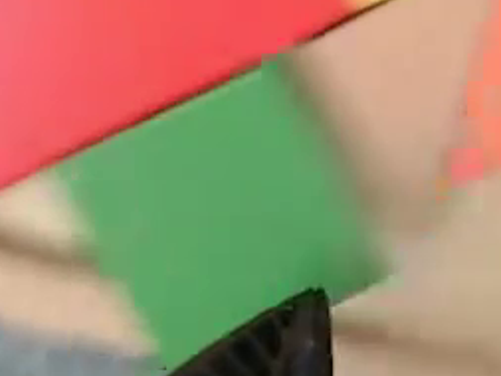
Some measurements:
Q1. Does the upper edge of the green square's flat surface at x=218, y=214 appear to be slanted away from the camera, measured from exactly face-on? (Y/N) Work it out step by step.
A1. Normal (right, down, forward): [-0.08, 0.27, -0.96]
Result: N

